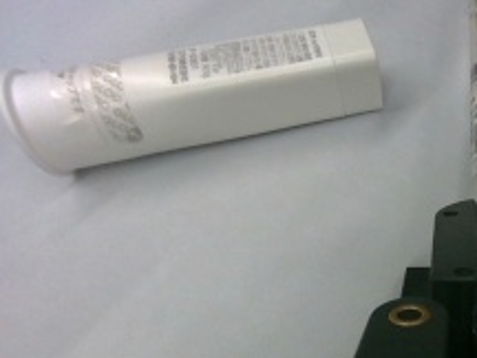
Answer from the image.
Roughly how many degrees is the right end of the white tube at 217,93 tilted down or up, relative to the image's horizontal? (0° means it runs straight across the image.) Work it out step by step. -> Ends: right 376,59; left 13,135
Result: Up by 12°
